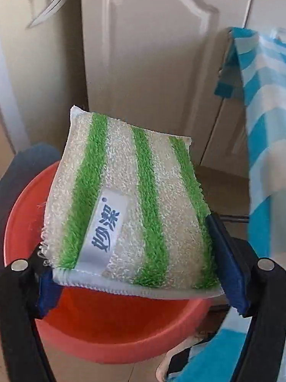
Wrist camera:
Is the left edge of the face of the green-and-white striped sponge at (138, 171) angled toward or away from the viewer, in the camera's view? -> toward
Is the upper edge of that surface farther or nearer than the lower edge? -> farther
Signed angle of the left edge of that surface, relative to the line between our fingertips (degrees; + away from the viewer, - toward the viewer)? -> -19
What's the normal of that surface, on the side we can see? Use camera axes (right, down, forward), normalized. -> x=0.34, y=-0.68, z=-0.65
